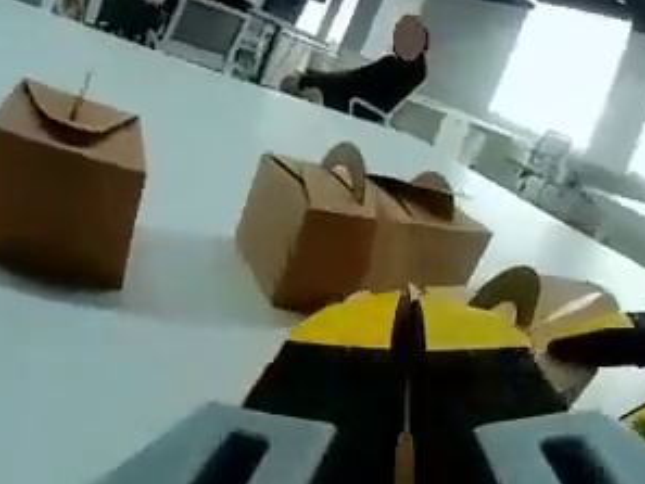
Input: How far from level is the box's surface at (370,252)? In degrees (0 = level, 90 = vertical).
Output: 89°
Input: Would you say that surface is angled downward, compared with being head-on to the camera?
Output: yes
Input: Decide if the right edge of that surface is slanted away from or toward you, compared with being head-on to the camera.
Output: away
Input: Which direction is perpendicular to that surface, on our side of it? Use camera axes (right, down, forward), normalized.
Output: (0.41, 0.51, -0.75)
